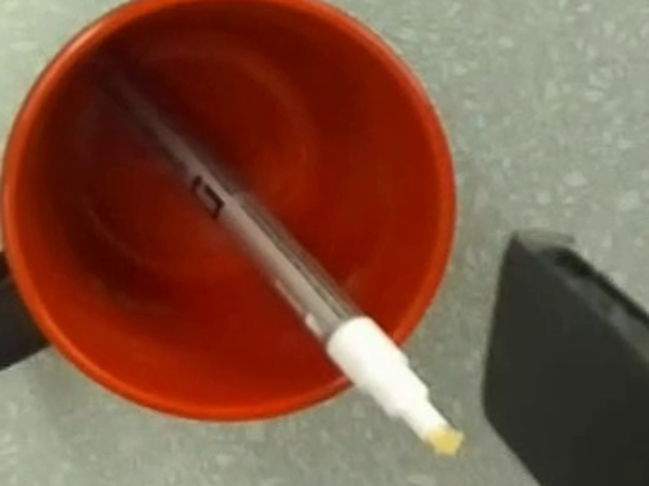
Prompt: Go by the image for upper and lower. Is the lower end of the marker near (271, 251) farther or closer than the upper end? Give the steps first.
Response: Ends: lower (454, 452); upper (105, 69)
Axis, upper to lower (right, down, forward): [0.56, 0.61, -0.57]
Result: Closer.

